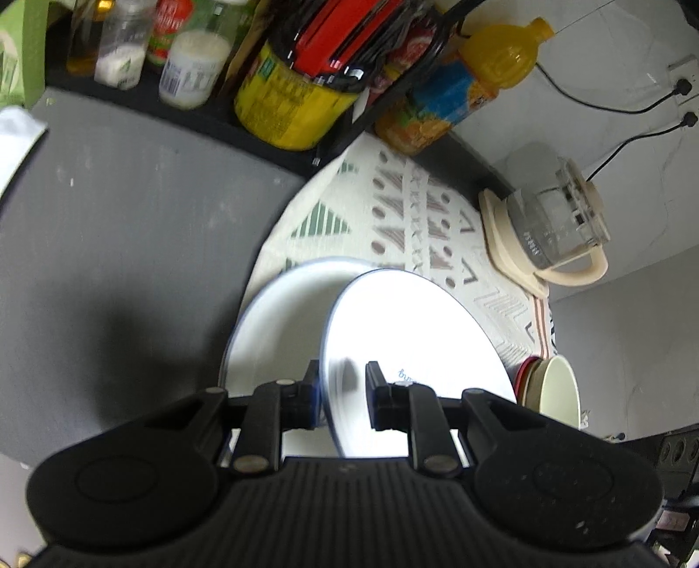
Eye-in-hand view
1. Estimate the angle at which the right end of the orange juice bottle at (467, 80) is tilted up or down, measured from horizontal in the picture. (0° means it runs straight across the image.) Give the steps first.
Ends: right (548, 23); left (388, 145)
Result: 37 deg up.
